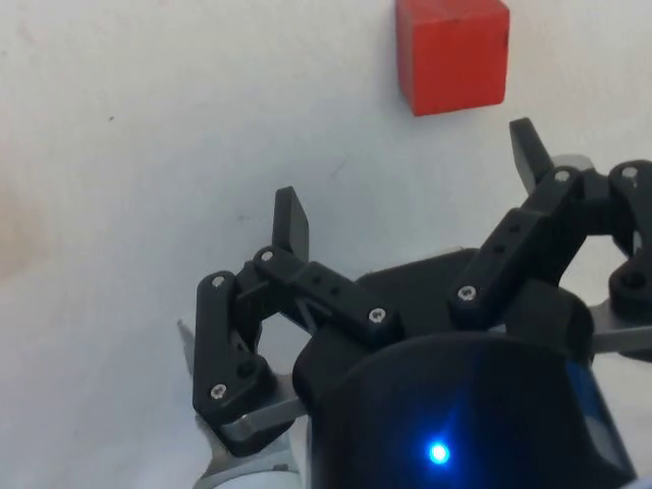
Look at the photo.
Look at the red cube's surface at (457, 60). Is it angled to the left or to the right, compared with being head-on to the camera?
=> right
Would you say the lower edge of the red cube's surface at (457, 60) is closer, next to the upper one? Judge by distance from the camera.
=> no
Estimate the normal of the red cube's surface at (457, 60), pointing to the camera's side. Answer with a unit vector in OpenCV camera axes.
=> (0.12, 0.57, -0.81)
